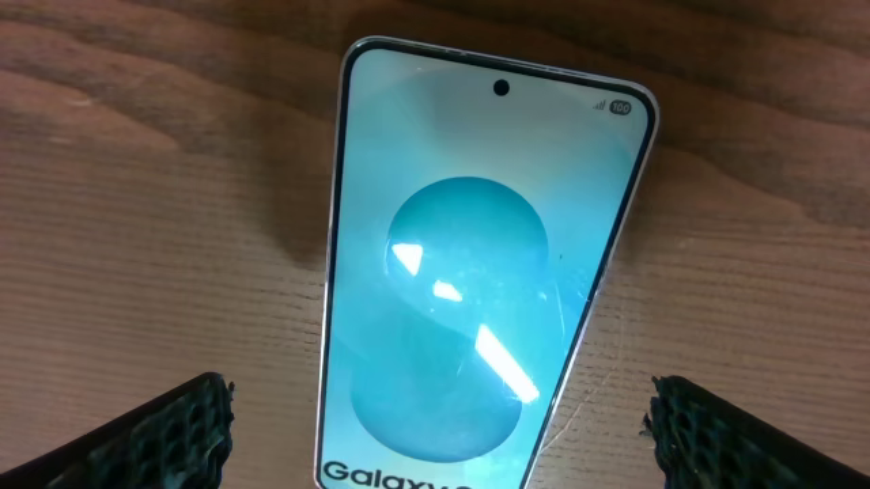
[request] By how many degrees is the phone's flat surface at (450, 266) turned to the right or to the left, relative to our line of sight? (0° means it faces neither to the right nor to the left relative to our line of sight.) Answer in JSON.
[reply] {"direction": "left", "degrees": 3}
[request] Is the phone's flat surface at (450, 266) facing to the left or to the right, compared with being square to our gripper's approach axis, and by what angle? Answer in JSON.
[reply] {"direction": "left", "degrees": 4}
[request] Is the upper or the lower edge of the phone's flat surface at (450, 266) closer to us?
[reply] upper
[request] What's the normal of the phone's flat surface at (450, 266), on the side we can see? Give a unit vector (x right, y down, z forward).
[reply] x=-0.07, y=0.40, z=-0.91
